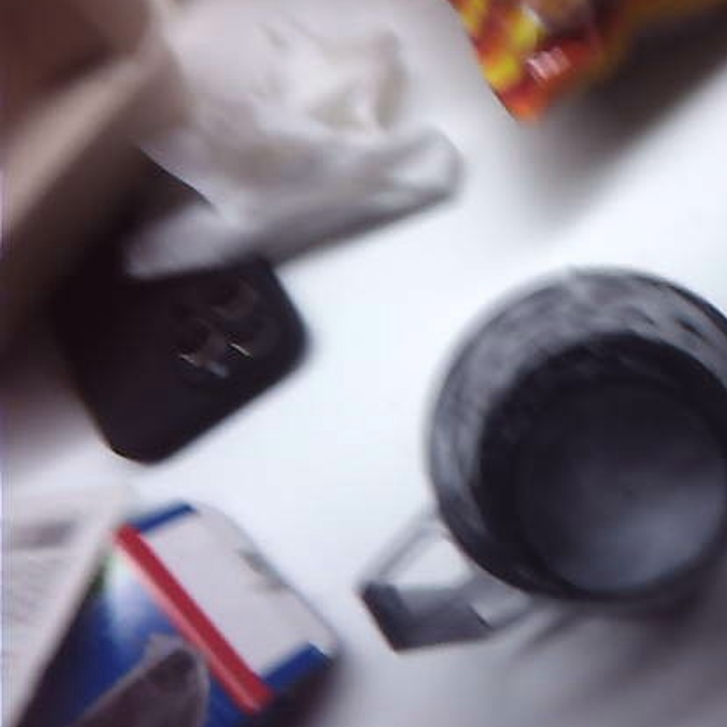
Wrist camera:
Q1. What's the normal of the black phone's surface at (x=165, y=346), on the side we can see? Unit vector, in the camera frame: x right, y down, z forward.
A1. (-0.38, -0.32, -0.87)

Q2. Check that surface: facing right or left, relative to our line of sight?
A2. left

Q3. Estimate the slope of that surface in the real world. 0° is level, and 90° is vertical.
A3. 2 degrees

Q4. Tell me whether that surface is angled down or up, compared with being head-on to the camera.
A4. up

